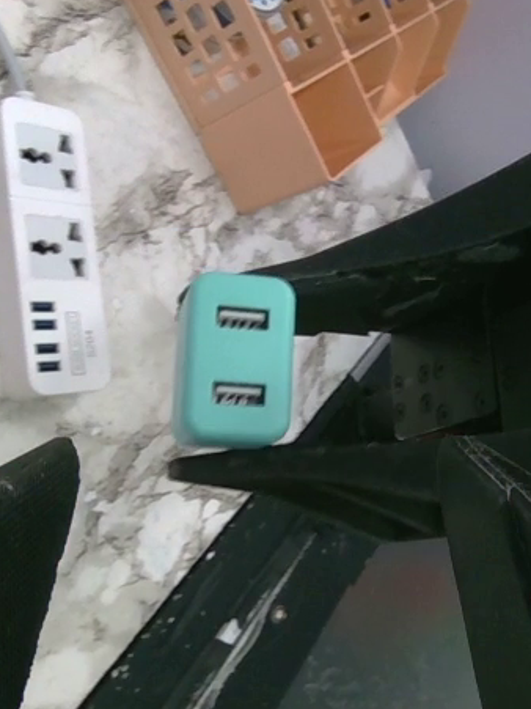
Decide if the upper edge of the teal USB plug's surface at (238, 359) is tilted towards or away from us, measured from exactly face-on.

Away from us

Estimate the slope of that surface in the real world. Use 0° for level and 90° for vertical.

31 degrees

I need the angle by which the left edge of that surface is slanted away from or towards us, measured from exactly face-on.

Towards us by 12 degrees

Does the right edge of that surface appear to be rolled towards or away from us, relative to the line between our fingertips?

Away from us

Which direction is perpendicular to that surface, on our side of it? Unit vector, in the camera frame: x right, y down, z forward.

(0.24, -0.15, -0.96)

